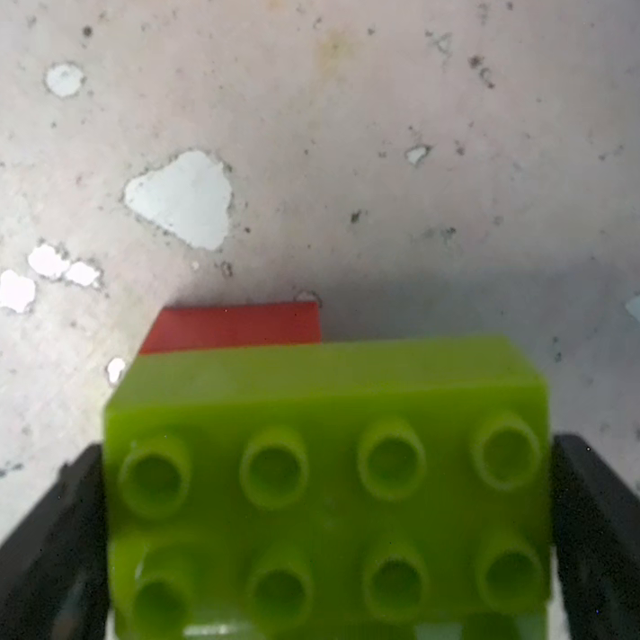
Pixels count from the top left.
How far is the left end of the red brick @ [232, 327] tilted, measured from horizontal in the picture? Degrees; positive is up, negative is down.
-4
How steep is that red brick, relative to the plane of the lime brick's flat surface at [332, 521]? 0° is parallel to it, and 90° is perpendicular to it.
3 degrees
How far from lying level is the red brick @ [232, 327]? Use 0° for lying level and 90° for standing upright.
4 degrees
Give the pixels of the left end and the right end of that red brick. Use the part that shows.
[139, 333] and [321, 321]
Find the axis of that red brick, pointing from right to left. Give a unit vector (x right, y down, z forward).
(-0.99, 0.06, -0.11)
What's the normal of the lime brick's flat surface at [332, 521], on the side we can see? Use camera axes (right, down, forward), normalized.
(0.06, 0.25, -0.97)
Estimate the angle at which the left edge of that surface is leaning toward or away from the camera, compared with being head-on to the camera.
Toward by 5 degrees
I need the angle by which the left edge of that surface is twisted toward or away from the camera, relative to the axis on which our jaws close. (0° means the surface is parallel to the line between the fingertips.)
Toward by 4 degrees
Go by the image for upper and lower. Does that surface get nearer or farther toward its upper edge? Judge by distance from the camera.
Nearer
